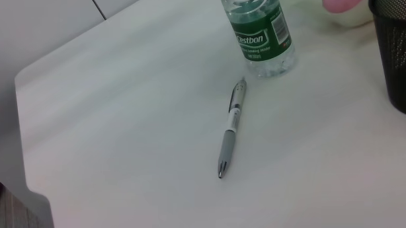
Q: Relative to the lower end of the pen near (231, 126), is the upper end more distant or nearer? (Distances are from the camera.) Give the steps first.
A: Ends: upper (241, 77); lower (221, 178)
Axis, lower to upper (right, down, forward): (0.20, -0.70, 0.69)
Result: More distant
